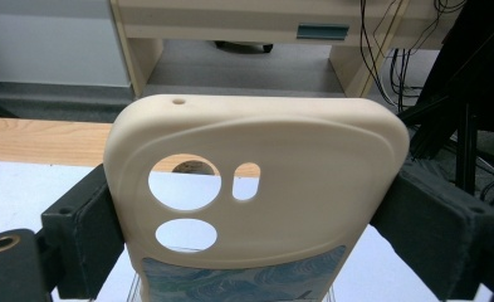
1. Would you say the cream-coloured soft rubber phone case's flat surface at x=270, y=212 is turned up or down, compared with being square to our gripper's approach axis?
Down.
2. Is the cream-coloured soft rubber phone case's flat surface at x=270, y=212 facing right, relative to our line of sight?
Yep.
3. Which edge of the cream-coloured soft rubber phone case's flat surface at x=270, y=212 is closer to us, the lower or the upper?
Upper.
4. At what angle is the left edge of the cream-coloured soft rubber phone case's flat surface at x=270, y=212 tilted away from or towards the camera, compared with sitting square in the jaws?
5 deg towards.
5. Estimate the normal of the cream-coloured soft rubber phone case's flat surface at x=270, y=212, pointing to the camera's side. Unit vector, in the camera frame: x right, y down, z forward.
(0.14, 0.50, -0.85)
